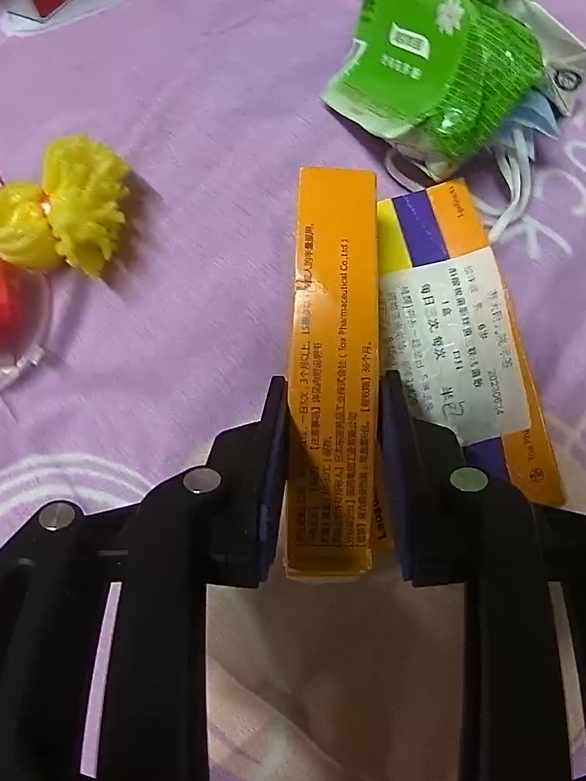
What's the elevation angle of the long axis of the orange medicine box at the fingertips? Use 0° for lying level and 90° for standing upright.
10°
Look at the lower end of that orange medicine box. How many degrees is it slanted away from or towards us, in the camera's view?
towards us by 4°
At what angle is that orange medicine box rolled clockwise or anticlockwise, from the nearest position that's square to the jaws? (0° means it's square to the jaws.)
0°
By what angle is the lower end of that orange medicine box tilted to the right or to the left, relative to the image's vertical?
to the left by 1°
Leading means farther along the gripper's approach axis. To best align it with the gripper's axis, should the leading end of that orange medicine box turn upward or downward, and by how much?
turn it downward by 59°
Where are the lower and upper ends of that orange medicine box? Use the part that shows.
(331, 578) and (335, 168)
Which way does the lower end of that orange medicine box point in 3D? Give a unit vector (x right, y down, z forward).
(-0.02, 1.00, -0.02)
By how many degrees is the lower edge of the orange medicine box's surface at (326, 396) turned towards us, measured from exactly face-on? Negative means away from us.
0
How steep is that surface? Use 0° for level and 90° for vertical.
11°
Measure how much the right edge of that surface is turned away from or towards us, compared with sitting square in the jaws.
0°
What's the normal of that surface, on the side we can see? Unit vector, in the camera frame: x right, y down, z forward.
(-0.07, -0.02, -1.00)
